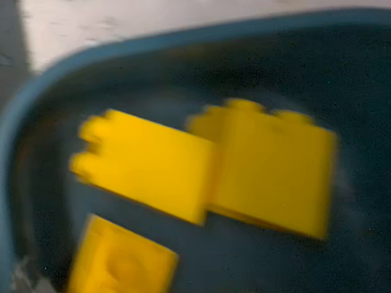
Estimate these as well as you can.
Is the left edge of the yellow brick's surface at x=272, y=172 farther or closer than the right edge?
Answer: Closer.
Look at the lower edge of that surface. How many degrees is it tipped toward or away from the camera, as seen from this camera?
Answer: 1 degree toward the camera.
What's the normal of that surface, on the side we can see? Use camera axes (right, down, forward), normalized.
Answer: (0.43, -0.05, -0.90)
